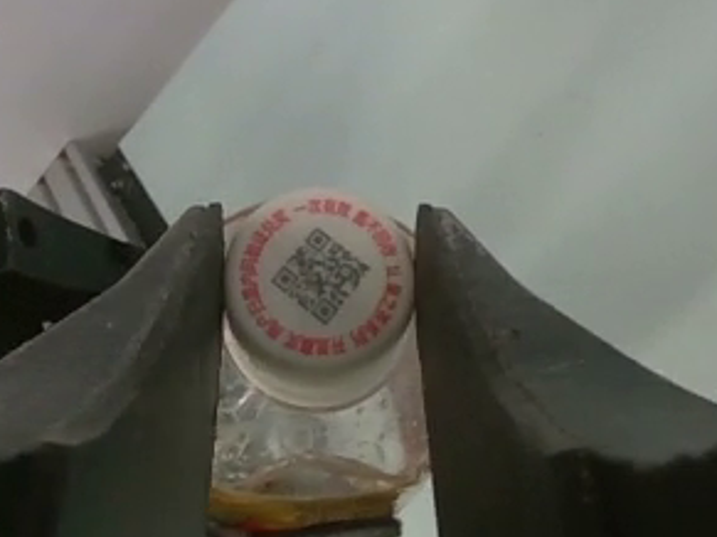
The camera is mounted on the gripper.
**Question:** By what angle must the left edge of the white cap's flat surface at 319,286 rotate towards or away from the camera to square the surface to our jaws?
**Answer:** 0 deg

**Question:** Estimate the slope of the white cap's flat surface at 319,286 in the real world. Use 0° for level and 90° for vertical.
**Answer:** 37 deg

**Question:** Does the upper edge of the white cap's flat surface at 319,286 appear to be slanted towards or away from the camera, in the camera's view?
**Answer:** away

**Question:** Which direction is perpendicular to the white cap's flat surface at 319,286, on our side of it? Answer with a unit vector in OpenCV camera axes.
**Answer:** x=0.02, y=-0.36, z=-0.93

